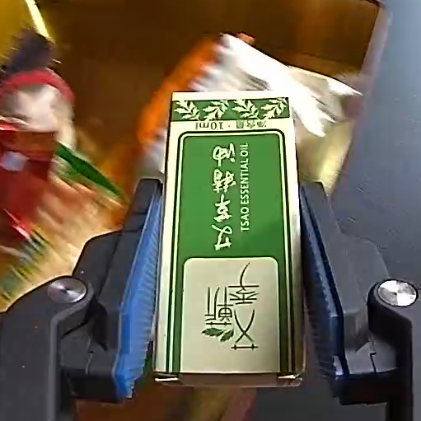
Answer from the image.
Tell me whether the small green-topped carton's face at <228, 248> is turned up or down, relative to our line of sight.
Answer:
Up.
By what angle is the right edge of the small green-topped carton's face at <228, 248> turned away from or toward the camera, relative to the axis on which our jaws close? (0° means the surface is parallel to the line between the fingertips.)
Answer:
4° toward.
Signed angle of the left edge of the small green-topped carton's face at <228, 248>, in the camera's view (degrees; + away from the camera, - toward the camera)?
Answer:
4
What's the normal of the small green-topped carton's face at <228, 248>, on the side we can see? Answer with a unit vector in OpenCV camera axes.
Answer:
(-0.10, -0.37, -0.93)
